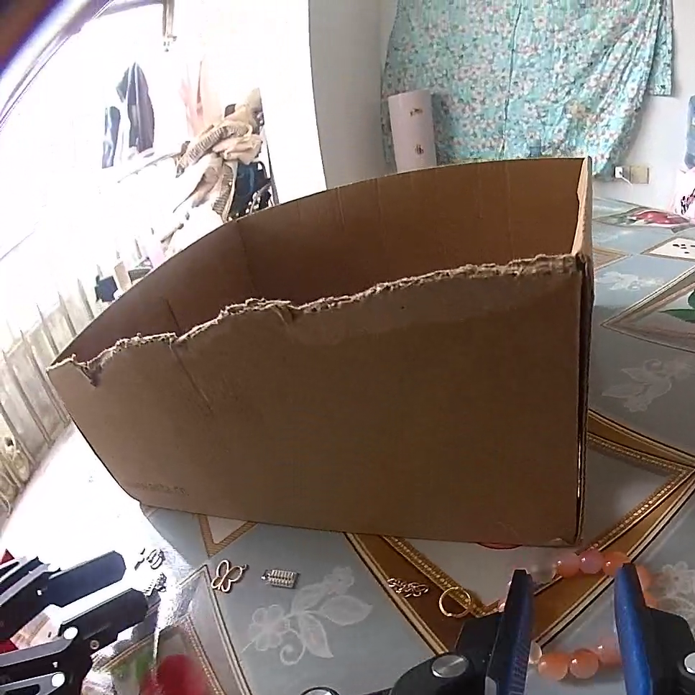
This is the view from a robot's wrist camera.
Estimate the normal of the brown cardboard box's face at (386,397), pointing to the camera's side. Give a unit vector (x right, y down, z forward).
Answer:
[-0.40, 0.55, -0.73]
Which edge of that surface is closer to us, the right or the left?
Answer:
right
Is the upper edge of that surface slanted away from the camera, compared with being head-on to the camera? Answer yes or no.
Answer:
no
